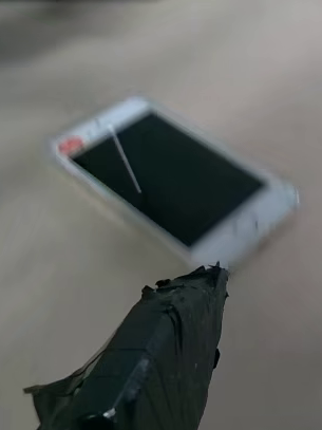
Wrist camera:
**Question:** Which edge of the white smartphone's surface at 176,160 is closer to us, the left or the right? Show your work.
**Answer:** Normal (right, down, forward): [-0.27, -0.62, -0.73]
Result: Right.

